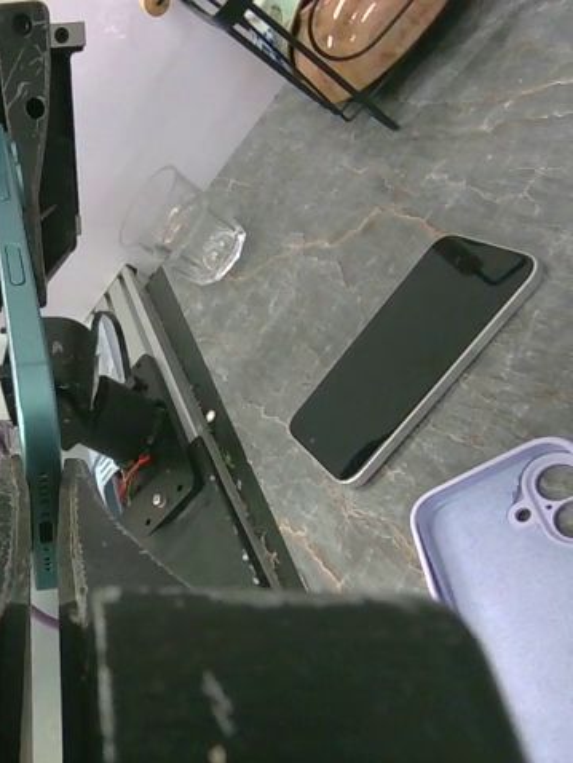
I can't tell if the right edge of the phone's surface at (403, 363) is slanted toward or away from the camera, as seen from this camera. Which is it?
toward
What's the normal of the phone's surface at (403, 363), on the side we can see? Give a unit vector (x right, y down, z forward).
x=-0.67, y=-0.43, z=-0.61
